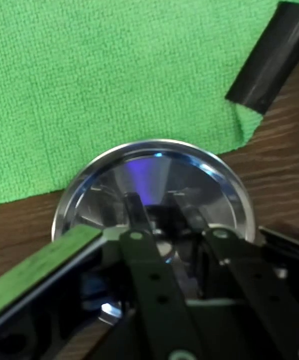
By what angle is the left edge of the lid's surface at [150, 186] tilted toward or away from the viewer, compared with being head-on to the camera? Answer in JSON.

{"direction": "toward", "degrees": 5}

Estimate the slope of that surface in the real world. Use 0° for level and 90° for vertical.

1 degree

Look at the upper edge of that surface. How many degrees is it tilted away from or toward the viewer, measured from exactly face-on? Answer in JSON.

{"direction": "toward", "degrees": 8}

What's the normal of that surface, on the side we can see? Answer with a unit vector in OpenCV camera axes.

(0.08, 0.13, -0.99)

